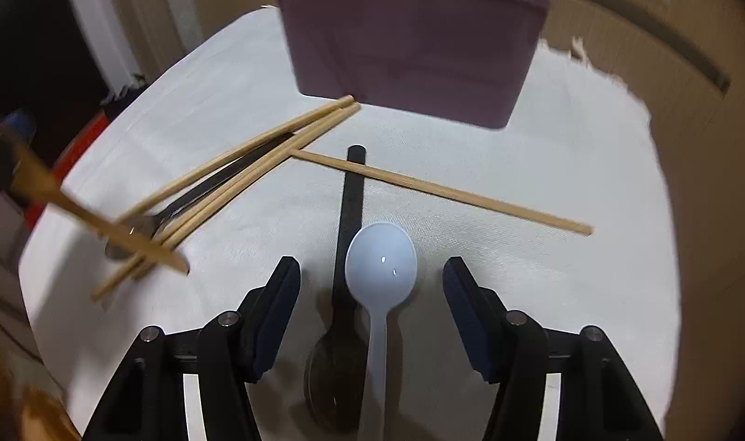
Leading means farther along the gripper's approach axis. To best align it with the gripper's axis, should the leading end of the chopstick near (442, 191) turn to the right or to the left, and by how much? turn it right by 74 degrees
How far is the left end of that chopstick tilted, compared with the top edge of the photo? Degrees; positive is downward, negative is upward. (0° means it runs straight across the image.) -15
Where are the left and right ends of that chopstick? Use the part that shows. (289, 152) and (592, 232)
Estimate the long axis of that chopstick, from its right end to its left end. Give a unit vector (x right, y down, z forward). (-0.95, -0.27, 0.17)
